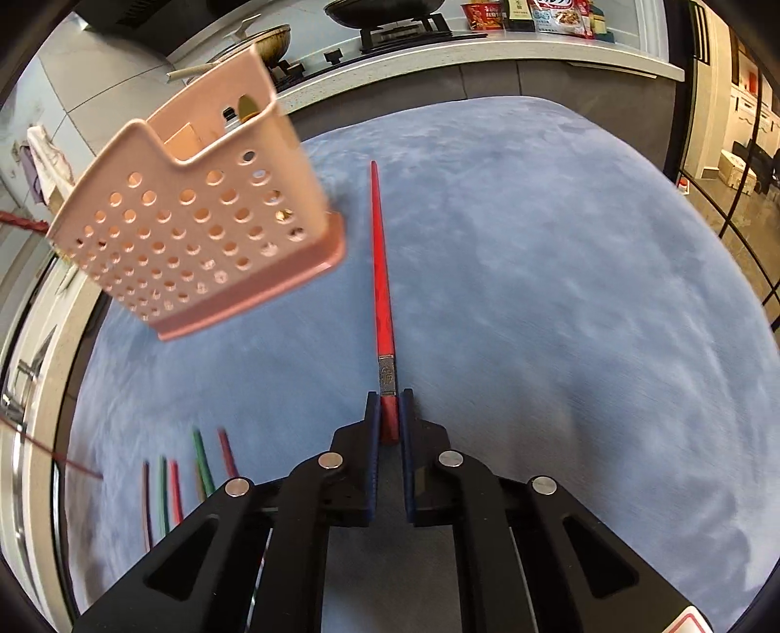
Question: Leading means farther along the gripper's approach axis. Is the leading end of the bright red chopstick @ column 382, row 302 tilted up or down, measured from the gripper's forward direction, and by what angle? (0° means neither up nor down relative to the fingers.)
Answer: 42 deg up.

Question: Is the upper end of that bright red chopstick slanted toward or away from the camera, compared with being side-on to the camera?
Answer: Away from the camera.

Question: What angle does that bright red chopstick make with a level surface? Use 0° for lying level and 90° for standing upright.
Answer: 1 deg.

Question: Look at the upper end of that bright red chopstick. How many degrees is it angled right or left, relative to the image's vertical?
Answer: 4 deg left.

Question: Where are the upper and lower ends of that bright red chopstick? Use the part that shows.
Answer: column 373, row 161 and column 393, row 443

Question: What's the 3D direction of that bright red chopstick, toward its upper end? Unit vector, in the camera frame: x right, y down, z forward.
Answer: (-0.07, -0.81, 0.58)

